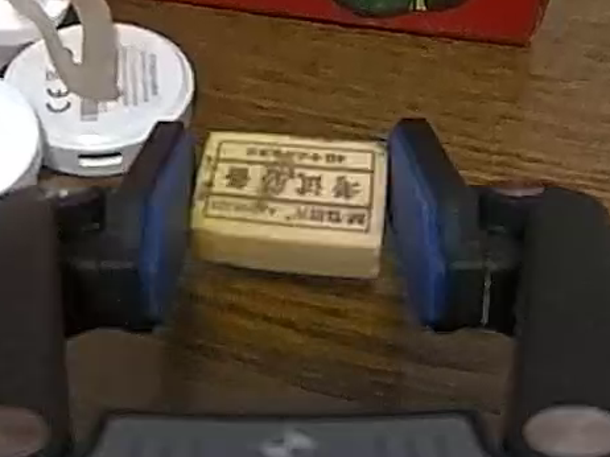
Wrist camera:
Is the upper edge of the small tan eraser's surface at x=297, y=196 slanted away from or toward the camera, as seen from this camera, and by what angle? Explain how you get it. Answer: Normal (right, down, forward): x=0.05, y=-0.66, z=-0.75
Result: 43° away from the camera
